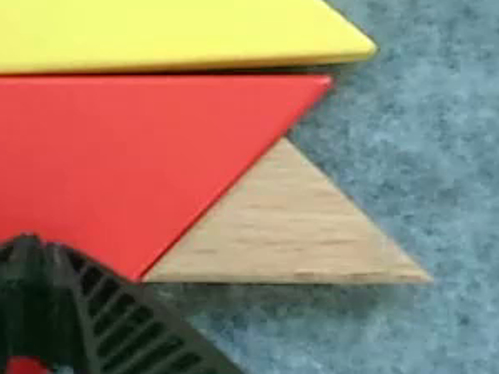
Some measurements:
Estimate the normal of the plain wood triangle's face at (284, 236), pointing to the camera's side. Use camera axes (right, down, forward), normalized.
[0.14, -0.22, -0.97]
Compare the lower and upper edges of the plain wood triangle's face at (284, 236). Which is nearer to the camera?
Lower
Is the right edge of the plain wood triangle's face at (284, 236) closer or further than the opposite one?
Further
